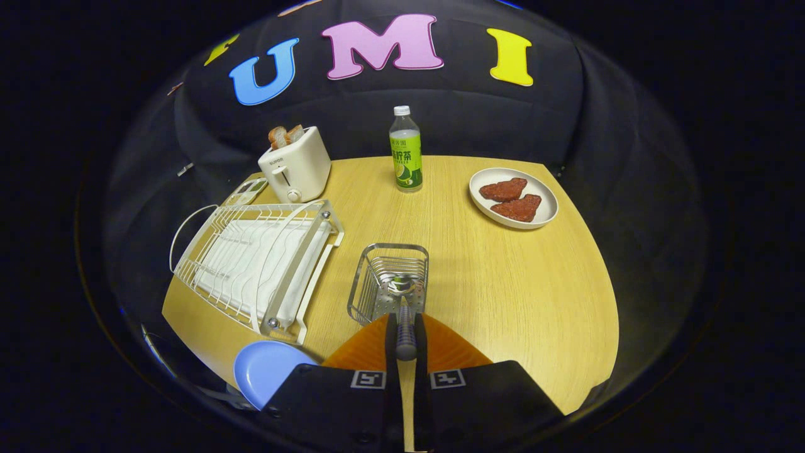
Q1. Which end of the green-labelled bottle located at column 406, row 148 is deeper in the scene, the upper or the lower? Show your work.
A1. Ends: upper column 401, row 106; lower column 411, row 190
Axis, lower to upper (right, down, forward): x=-0.11, y=-0.77, z=-0.63
Result: lower

